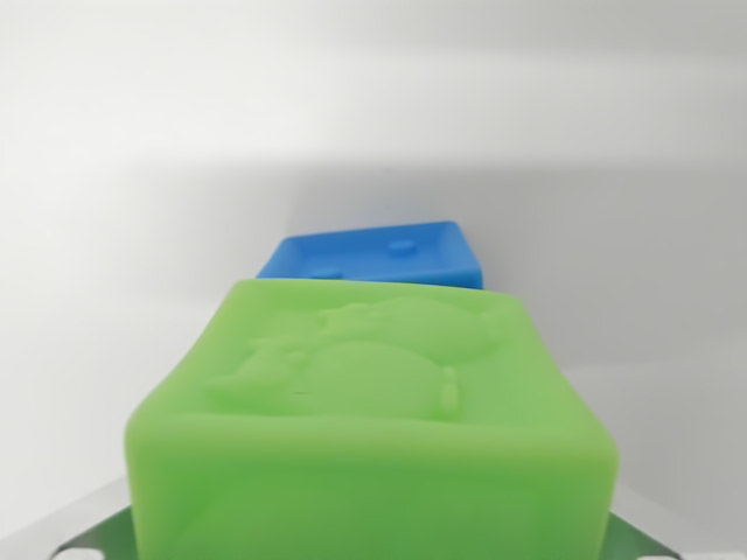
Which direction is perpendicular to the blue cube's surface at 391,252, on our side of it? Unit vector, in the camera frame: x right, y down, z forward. [-0.10, -0.94, -0.34]
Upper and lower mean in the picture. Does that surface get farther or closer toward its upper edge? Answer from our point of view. Farther.
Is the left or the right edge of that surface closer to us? The right edge.
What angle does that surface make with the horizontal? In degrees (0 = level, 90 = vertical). 86 degrees.
